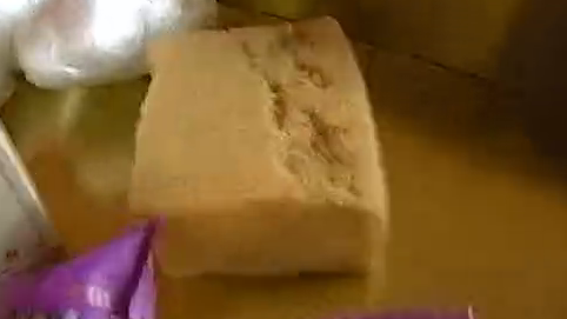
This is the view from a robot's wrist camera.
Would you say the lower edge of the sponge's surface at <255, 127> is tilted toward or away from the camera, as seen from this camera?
Toward.
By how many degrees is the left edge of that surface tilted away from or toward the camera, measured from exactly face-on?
Away by 2°.
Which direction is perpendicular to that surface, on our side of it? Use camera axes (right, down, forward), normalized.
x=0.01, y=-0.55, z=-0.83
